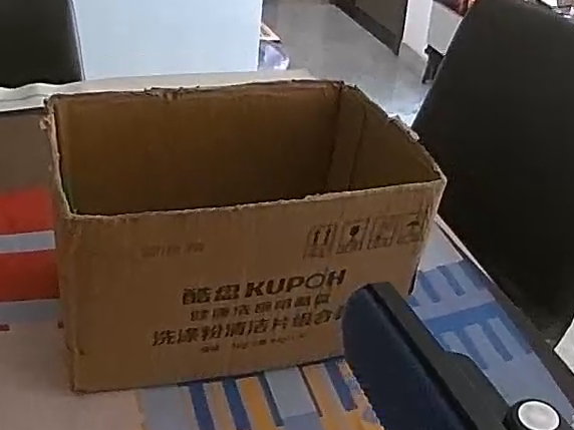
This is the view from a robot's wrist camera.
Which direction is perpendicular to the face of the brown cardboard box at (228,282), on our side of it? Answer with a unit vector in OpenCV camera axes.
x=0.34, y=0.60, z=-0.73
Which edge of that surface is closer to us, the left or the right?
left
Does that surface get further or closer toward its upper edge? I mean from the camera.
closer
